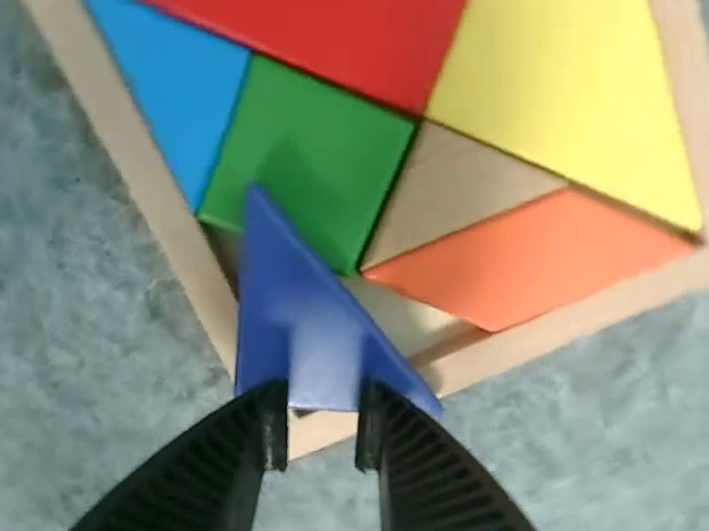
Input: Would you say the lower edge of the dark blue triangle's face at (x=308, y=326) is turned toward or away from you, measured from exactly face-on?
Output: away from me
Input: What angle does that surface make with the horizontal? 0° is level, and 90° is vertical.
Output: 6°
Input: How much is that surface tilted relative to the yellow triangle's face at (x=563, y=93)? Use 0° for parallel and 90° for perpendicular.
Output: 8°
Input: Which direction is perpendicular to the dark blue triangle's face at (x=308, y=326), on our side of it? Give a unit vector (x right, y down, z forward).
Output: (0.06, 0.33, -0.94)
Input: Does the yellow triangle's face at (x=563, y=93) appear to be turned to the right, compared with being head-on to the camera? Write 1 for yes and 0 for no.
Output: 1
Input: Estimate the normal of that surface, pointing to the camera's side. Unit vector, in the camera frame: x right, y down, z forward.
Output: (0.16, 0.25, -0.95)
